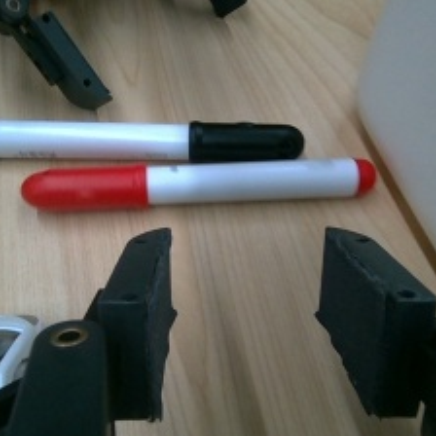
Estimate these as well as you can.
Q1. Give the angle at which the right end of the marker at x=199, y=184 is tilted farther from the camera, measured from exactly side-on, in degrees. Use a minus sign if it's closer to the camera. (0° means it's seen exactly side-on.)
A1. 4

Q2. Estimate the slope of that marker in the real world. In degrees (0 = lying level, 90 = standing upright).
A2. 0°

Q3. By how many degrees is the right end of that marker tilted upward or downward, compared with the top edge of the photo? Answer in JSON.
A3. {"direction": "up", "degrees": 2}

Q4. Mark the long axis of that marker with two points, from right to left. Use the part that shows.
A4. x=374, y=178 and x=22, y=191

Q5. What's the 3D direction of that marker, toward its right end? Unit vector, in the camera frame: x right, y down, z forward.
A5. x=0.99, y=-0.04, z=0.09

